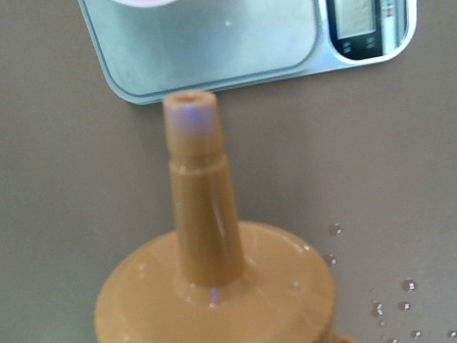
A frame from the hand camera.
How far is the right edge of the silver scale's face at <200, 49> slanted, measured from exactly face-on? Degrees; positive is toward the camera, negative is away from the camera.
17
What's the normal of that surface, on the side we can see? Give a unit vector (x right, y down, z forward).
(-0.23, 0.35, -0.91)
